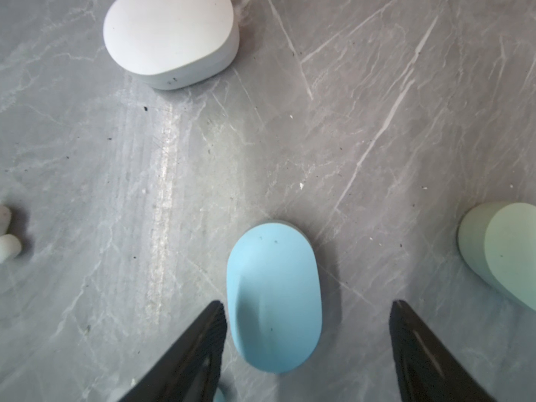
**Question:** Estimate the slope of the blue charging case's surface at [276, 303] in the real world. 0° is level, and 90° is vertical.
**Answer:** 4 degrees

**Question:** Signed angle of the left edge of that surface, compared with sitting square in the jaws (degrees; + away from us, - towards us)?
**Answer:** -7

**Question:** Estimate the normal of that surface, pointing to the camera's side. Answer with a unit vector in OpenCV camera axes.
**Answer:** x=-0.03, y=0.07, z=-1.00

